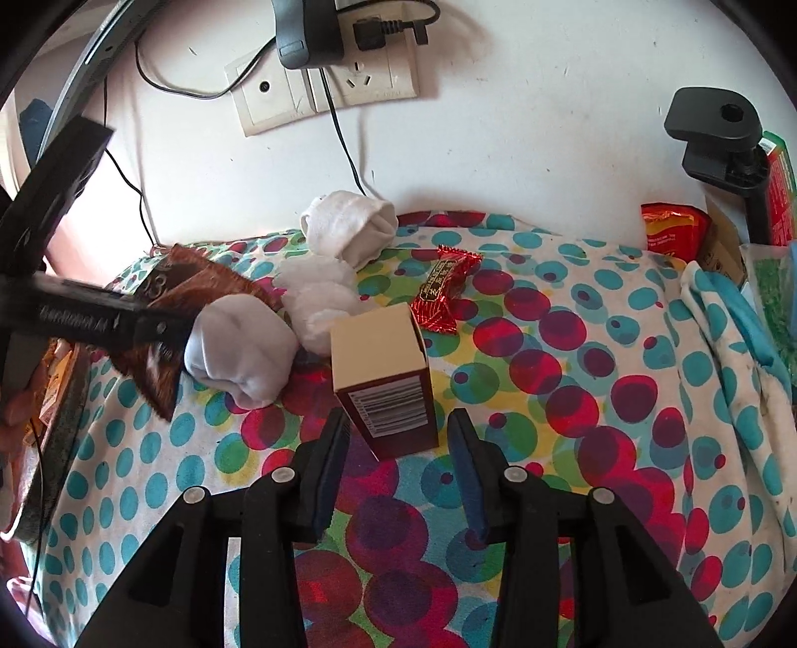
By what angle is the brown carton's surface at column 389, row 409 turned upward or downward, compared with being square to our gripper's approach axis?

down by 32 degrees

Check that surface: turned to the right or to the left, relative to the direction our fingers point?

right

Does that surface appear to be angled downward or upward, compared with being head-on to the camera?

down

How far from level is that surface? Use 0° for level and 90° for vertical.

90 degrees

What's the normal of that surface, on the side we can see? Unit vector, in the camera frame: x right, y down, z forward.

[0.18, 0.69, -0.70]

